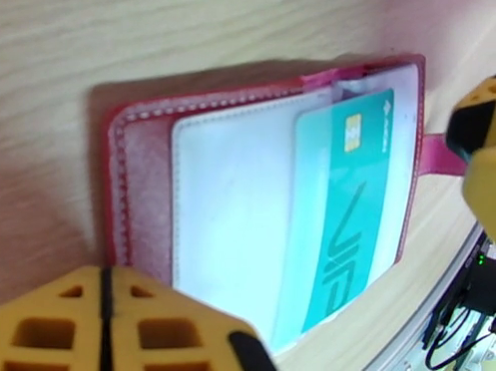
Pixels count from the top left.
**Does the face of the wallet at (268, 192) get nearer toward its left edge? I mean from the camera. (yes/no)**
Yes.

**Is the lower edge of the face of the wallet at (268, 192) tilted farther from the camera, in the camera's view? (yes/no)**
Yes.

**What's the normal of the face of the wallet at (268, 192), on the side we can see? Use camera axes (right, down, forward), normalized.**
(0.63, 0.26, -0.73)

